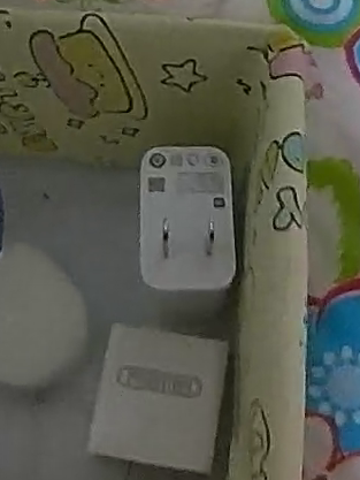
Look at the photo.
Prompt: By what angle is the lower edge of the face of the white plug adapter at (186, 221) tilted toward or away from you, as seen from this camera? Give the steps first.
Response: Normal (right, down, forward): [-0.03, -0.31, -0.95]
Result: toward by 19 deg

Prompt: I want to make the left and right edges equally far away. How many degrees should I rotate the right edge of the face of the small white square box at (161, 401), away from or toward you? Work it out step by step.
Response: Normal (right, down, forward): [-0.02, -0.32, -0.95]
Result: turn it away from me by 3 deg

